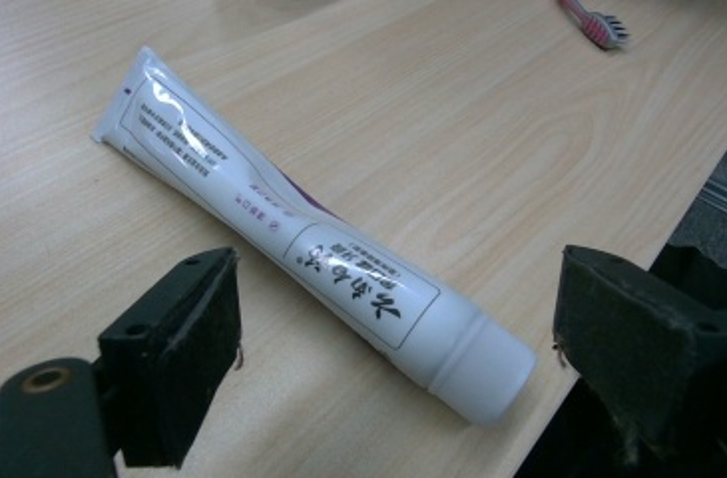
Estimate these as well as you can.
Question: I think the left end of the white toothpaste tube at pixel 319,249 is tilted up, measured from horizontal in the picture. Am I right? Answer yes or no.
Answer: yes

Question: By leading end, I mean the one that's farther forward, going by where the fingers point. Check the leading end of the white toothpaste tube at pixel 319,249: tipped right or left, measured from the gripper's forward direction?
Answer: left

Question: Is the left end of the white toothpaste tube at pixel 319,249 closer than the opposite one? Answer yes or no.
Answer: no

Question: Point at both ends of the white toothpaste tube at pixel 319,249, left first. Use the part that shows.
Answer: 111,84 and 513,401

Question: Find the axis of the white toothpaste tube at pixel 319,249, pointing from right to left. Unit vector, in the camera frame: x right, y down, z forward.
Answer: [-0.75, -0.56, 0.35]

